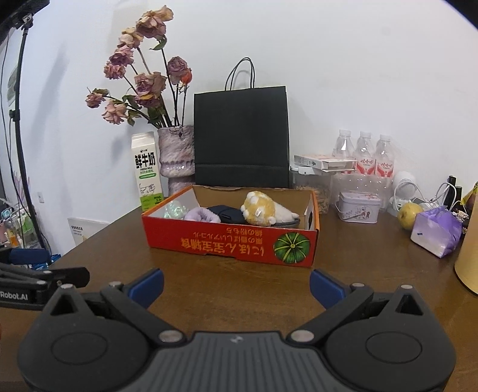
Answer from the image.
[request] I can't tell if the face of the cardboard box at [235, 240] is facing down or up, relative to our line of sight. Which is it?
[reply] down
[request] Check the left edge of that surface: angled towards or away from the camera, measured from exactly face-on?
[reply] away
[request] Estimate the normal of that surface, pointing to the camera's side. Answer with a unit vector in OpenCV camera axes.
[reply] x=-0.26, y=0.34, z=-0.90
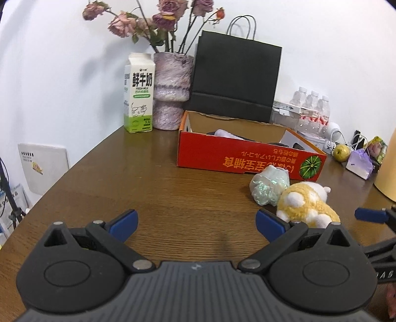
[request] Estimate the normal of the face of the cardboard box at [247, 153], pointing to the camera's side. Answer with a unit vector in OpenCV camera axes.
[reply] x=0.00, y=0.46, z=-0.89
